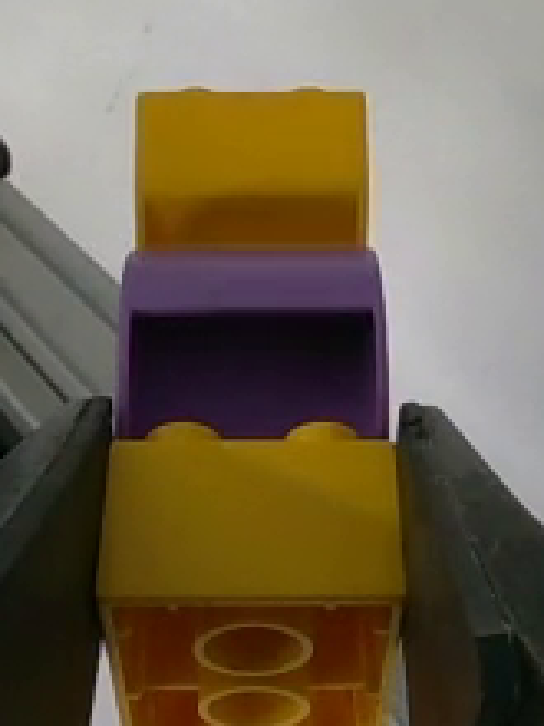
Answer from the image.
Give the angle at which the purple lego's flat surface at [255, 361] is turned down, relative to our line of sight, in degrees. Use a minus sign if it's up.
-8
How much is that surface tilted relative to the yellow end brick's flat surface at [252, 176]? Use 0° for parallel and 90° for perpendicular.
7 degrees.
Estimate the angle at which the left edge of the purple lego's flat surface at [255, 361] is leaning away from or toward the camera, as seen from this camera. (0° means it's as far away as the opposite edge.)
Toward by 1 degree.
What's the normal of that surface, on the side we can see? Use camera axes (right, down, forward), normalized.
x=0.03, y=-0.14, z=-0.99
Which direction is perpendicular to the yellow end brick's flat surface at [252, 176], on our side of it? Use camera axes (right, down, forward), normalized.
x=0.05, y=-0.02, z=-1.00
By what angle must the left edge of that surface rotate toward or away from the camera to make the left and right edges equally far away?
Turn it away from the camera by 2 degrees.
